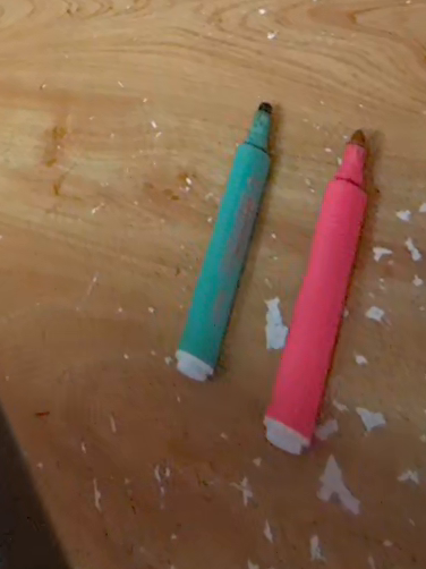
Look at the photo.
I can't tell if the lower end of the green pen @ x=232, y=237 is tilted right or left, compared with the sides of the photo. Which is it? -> Left.
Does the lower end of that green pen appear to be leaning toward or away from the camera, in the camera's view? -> Toward the camera.
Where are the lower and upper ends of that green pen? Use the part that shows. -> x=192, y=378 and x=269, y=104
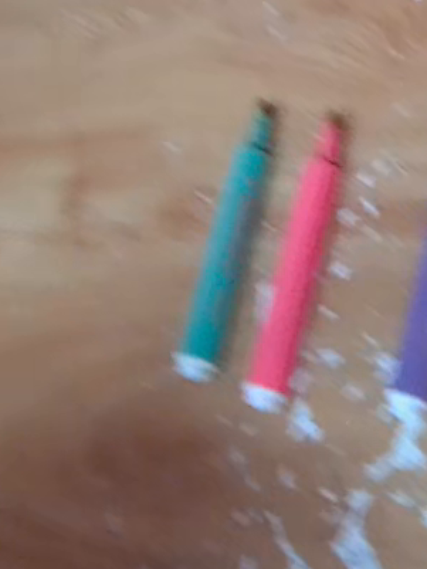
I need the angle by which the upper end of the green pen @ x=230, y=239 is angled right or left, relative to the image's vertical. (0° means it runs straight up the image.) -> Right by 15°.
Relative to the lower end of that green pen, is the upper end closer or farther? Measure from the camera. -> Farther.
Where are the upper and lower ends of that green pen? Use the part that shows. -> x=266, y=103 and x=192, y=380
